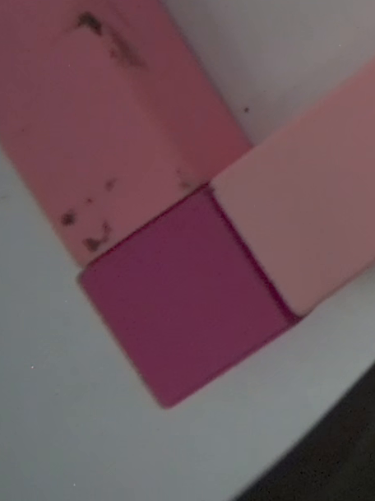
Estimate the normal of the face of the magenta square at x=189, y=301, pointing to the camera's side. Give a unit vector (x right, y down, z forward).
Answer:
[-0.63, 0.35, -0.69]
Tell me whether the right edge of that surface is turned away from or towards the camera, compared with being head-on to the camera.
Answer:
towards the camera
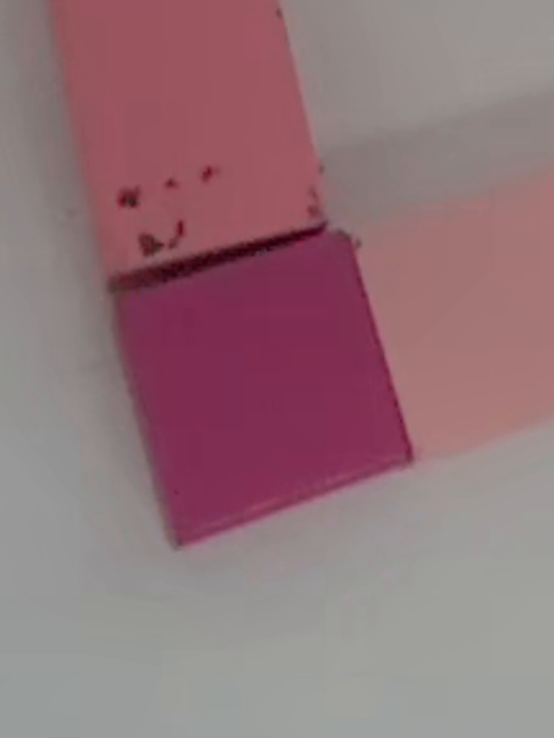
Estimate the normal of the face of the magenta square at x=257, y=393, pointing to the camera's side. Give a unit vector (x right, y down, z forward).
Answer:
[0.12, -0.13, -0.98]
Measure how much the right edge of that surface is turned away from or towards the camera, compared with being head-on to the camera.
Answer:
6 degrees away from the camera
